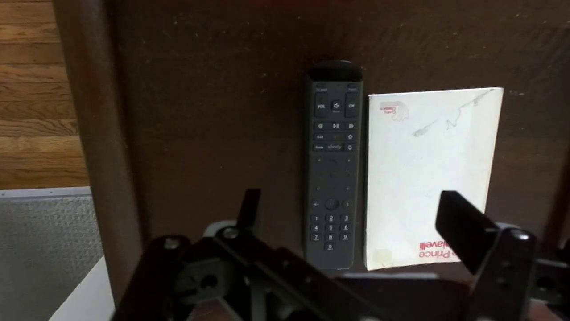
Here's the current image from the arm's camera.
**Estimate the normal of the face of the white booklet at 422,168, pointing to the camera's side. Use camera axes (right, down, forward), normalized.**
(0.03, 0.30, -0.95)

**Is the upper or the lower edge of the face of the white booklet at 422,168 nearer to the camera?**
the upper edge

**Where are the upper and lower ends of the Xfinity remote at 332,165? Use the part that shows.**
336,60 and 328,269

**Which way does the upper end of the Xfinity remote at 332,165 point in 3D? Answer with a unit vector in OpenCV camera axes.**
(-0.01, -0.95, -0.32)

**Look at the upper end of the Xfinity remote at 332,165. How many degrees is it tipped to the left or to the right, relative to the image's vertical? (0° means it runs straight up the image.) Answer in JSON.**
{"direction": "right", "degrees": 2}

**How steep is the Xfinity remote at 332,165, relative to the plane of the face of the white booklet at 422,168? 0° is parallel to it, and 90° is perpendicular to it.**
1 degree

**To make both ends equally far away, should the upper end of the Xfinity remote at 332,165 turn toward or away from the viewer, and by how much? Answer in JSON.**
{"turn": "away", "degrees": 21}

